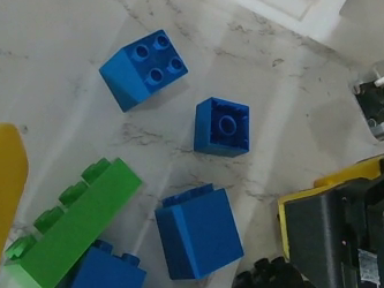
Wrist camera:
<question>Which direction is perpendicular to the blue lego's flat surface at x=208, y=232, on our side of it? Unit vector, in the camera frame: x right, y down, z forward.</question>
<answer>[0.48, -0.20, -0.85]</answer>
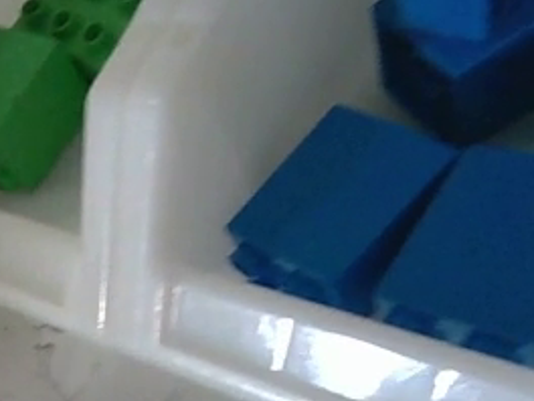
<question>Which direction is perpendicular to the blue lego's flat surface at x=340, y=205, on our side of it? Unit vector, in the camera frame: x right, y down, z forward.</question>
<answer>[-0.21, -0.52, -0.83]</answer>
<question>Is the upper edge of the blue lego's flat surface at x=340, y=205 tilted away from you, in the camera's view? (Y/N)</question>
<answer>Y</answer>
